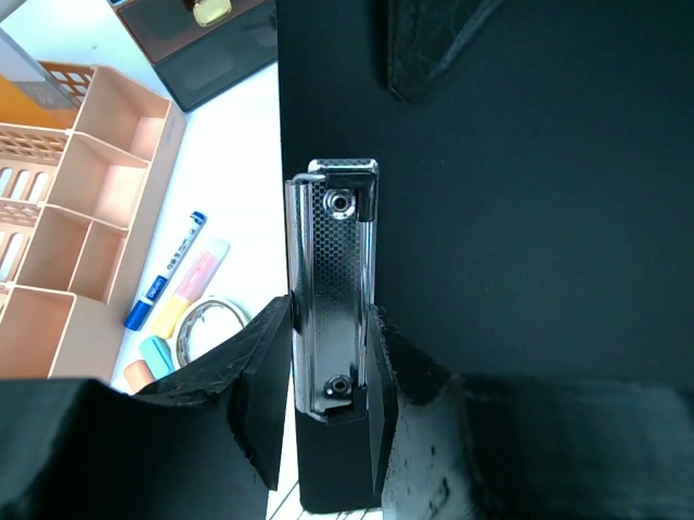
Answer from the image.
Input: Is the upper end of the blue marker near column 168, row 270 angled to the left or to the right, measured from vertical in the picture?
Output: Right.
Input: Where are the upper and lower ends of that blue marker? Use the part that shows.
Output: column 204, row 215 and column 129, row 329
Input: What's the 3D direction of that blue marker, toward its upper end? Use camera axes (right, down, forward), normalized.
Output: x=0.45, y=-0.85, z=0.27
